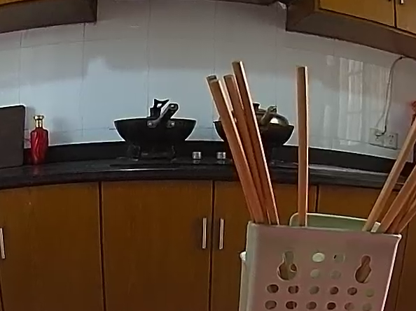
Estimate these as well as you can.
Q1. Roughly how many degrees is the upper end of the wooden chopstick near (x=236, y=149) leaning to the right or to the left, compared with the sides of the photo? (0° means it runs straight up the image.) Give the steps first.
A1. Ends: upper (x=212, y=75); lower (x=259, y=224)
Result: Left by 17°.

